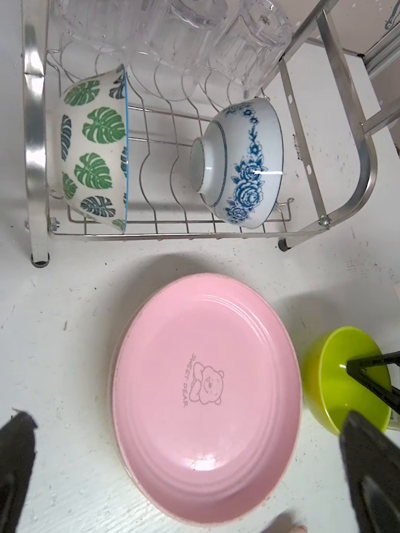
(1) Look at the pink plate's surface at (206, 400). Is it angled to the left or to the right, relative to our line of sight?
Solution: right
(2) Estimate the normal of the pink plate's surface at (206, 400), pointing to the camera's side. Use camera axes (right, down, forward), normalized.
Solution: (0.48, -0.25, -0.84)
